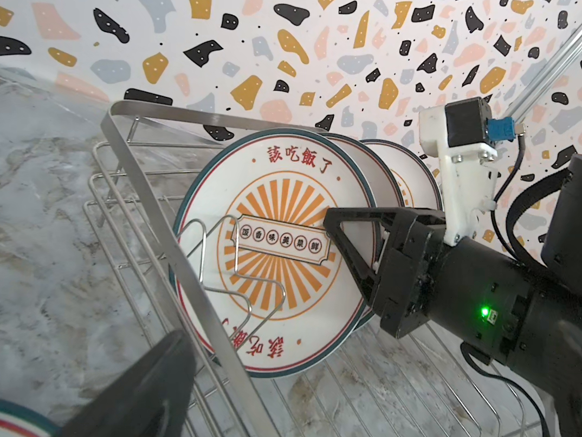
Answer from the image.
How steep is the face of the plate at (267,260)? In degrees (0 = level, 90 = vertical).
68 deg

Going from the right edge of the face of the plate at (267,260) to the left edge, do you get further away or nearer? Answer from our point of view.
Further away

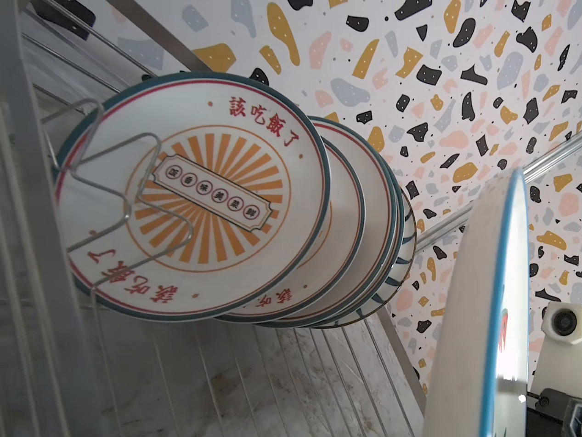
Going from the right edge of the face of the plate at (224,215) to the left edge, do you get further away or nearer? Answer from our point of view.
Further away

